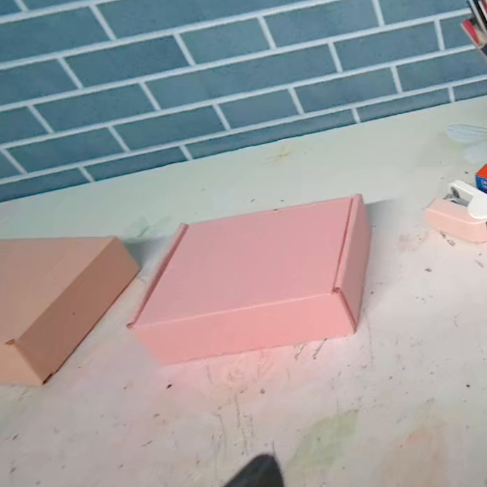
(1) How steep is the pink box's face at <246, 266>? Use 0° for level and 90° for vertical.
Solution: 0°
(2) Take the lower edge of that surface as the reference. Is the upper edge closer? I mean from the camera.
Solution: No
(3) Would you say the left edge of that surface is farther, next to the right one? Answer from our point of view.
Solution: Yes
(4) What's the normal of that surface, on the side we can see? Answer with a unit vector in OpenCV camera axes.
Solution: (-0.42, -0.71, -0.56)
